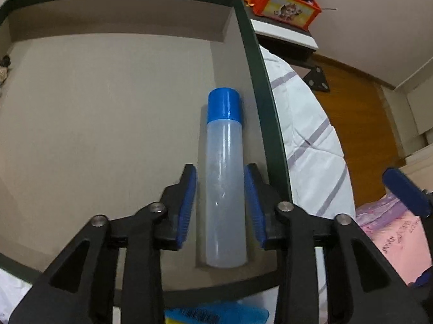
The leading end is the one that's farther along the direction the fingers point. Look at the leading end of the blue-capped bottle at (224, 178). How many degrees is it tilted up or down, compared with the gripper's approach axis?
48 degrees up

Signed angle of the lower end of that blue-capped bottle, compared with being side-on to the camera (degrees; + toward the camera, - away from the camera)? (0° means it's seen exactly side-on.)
11

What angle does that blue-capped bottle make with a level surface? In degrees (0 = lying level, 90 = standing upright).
0 degrees

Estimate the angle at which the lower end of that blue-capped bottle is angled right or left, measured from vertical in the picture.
0 degrees

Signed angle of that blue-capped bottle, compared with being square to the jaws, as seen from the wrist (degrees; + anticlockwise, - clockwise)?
-1

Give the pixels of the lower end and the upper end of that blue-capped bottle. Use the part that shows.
(223, 267) and (224, 87)

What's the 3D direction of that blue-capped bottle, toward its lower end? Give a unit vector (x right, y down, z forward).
(-0.02, 0.97, -0.24)

